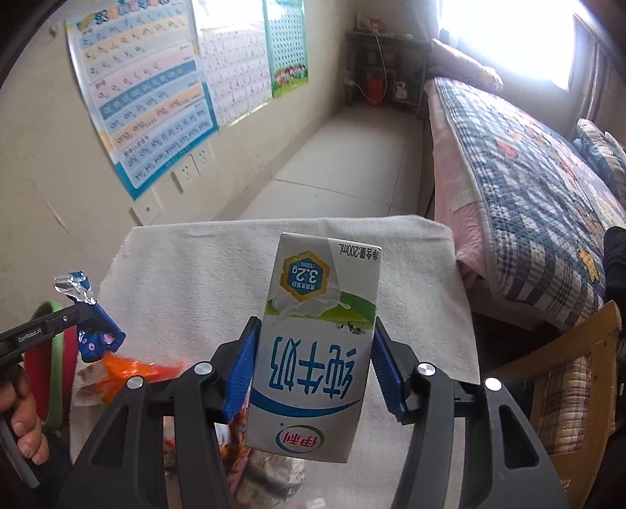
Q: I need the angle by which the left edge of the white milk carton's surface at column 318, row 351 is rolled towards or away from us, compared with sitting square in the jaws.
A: 1° away from us
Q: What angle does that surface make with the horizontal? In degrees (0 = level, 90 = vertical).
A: 17°
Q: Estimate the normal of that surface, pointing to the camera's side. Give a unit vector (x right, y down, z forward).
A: [-0.01, -0.34, -0.94]
